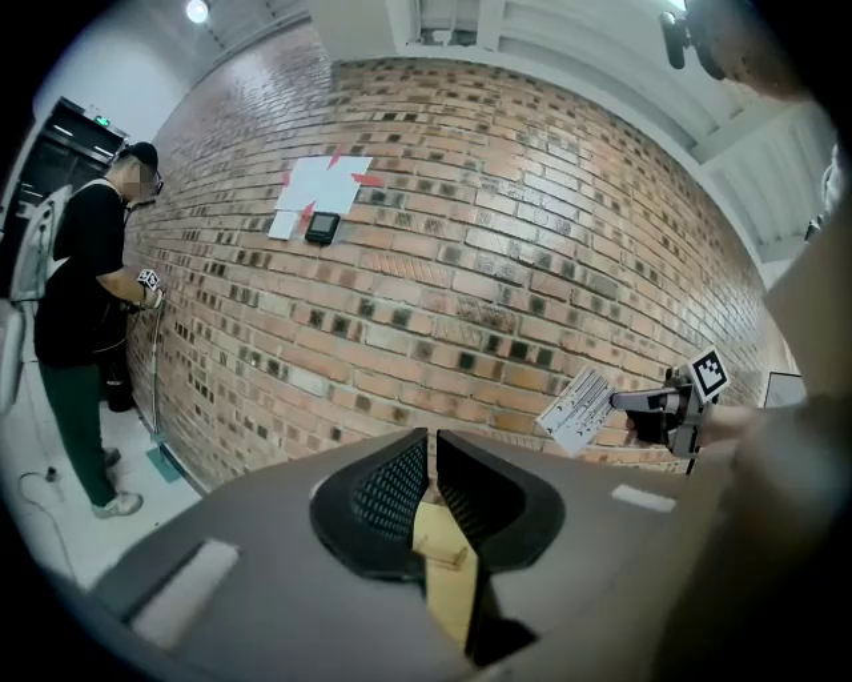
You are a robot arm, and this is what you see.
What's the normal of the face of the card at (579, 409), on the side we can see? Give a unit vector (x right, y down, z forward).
(-0.45, -0.13, -0.88)
